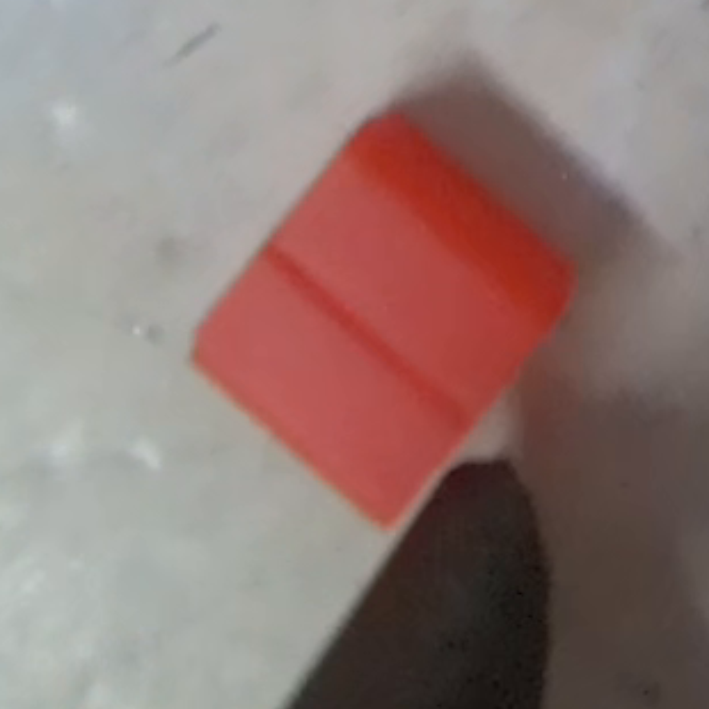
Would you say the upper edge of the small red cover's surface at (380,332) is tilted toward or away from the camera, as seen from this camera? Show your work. Normal (right, down, forward): x=-0.27, y=0.34, z=-0.90
Result: Toward
